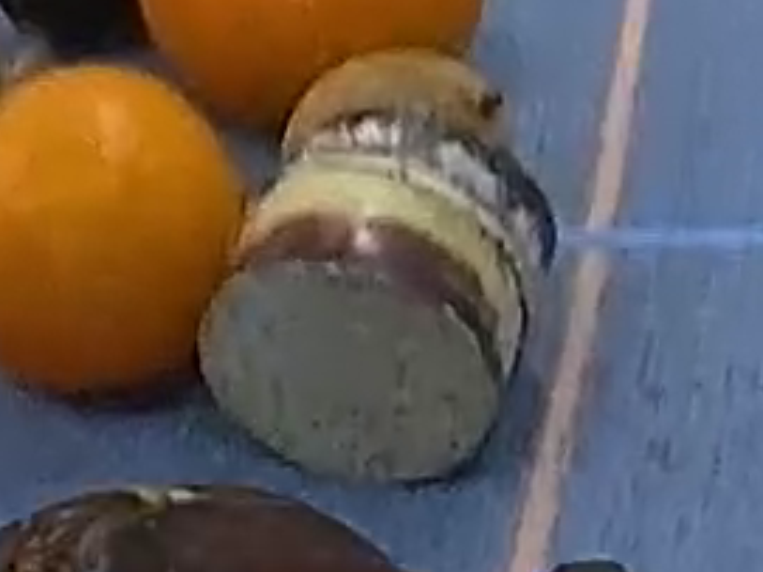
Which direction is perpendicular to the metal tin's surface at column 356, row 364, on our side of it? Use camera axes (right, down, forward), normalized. x=-0.24, y=0.58, z=-0.78
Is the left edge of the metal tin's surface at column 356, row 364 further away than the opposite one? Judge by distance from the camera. yes
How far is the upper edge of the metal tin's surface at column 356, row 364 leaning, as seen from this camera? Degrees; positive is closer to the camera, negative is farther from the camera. 40
